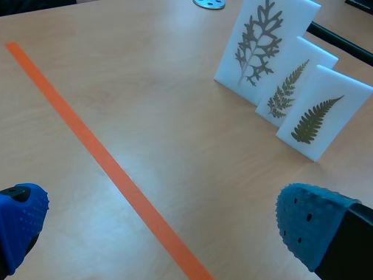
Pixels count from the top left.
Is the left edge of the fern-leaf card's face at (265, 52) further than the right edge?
Yes
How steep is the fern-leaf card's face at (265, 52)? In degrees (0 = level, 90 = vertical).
78°
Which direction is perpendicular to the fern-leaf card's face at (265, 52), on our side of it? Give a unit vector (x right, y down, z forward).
x=-0.61, y=0.28, z=-0.74
